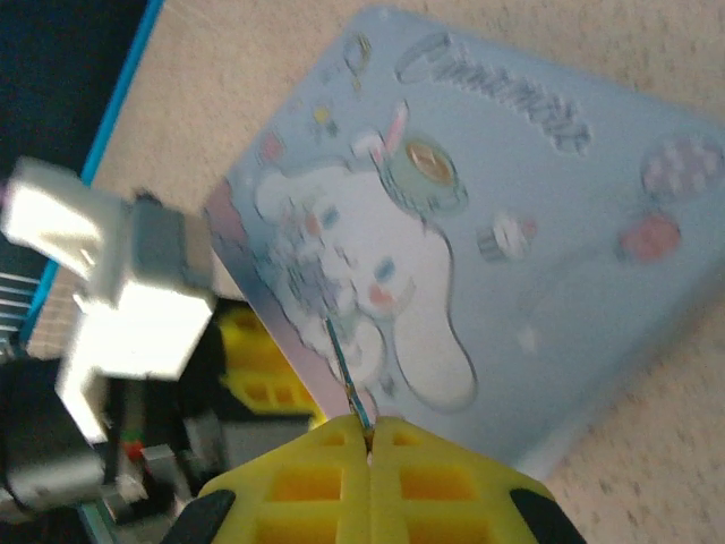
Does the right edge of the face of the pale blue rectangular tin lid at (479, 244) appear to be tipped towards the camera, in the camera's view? Yes.
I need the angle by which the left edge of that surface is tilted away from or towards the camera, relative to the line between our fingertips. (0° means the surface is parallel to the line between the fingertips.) 34° away from the camera.
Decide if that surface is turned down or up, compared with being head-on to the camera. Up.
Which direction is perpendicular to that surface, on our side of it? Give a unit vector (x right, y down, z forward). (-0.57, -0.24, -0.78)
